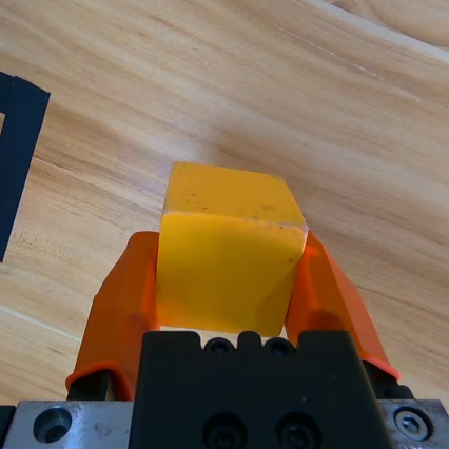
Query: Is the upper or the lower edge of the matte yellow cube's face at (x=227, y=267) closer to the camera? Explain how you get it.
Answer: Normal (right, down, forward): (0.03, 0.44, -0.90)
Result: Upper.
